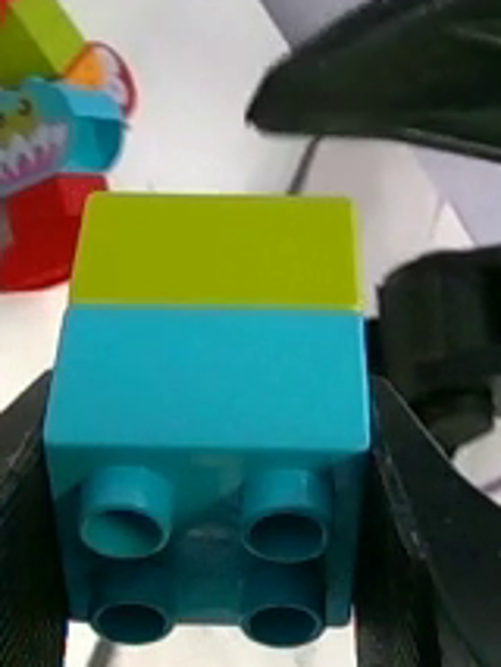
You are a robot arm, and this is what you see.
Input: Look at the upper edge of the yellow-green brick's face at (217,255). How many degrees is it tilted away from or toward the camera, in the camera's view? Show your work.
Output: Normal (right, down, forward): x=0.01, y=-0.69, z=-0.72
Result: away from the camera by 48 degrees
